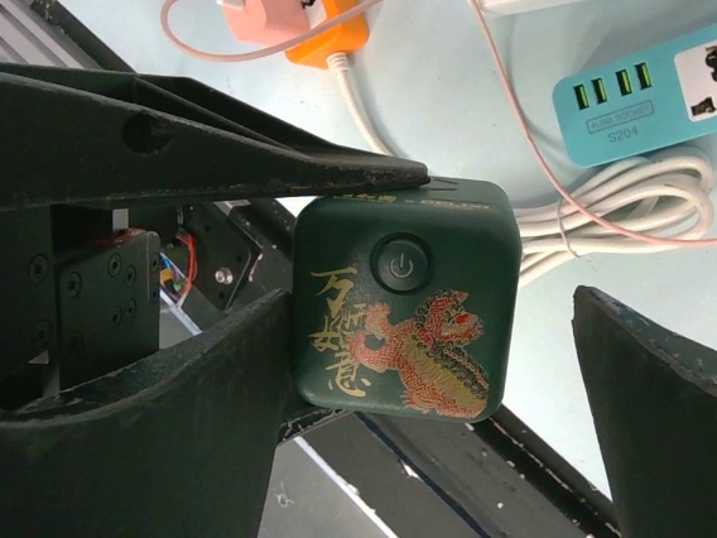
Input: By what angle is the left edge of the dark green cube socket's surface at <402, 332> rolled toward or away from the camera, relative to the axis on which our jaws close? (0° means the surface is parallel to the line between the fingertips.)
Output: 5° away.
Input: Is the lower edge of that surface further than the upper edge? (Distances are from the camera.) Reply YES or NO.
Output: YES
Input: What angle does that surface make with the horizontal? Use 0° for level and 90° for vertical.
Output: 21°.
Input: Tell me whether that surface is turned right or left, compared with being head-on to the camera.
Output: Left.
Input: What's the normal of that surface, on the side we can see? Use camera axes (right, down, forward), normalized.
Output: (-0.22, 0.28, -0.93)
